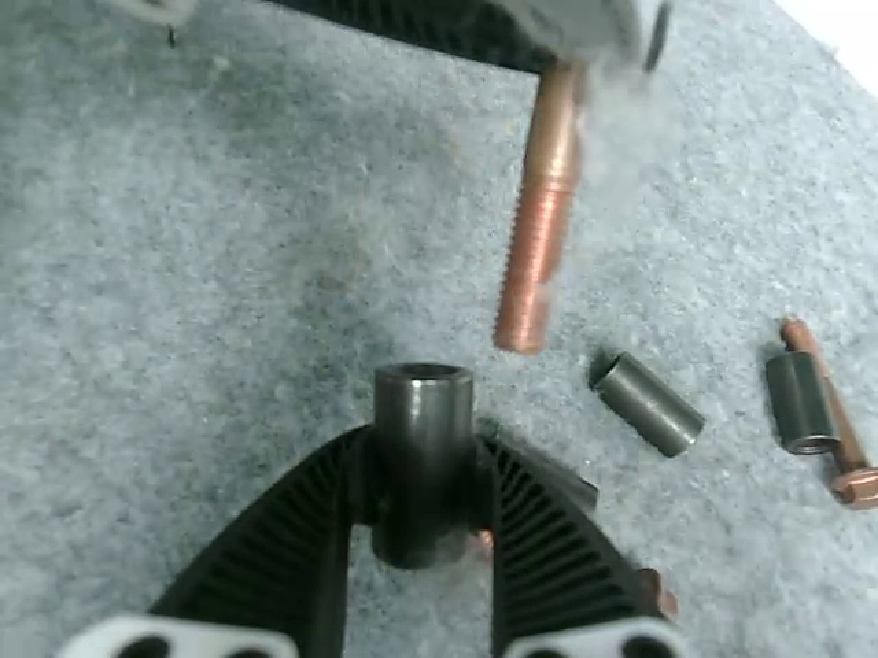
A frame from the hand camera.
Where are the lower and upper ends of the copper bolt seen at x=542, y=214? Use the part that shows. x=518, y=352 and x=568, y=62
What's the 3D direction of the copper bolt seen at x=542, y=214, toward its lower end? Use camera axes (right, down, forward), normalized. [-0.15, 0.98, 0.10]
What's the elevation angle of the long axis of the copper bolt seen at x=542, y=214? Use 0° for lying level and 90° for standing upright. 37 degrees
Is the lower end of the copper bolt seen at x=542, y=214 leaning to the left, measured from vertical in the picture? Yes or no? yes
